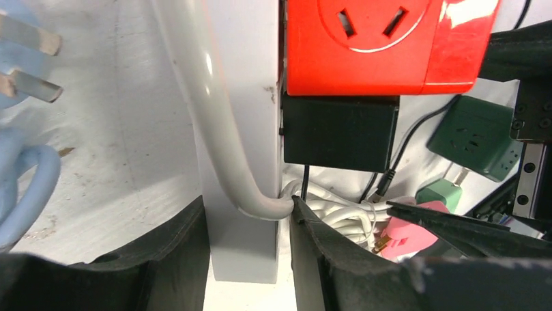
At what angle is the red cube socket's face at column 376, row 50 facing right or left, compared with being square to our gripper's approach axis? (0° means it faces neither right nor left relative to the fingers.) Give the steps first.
Normal (right, down, forward): (-0.10, 0.46, -0.89)
Fingers: (-0.02, -0.75, 0.66)
Result: Left by 8°

